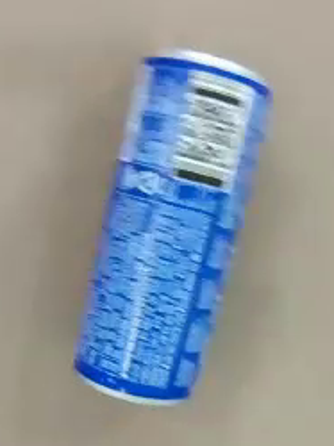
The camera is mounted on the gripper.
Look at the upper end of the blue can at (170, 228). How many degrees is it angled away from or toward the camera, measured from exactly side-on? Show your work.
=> Ends: upper (208, 55); lower (132, 401)
Axis, lower to upper (right, down, forward): (0.21, -0.98, -0.03)
Result: Toward the camera by 2°
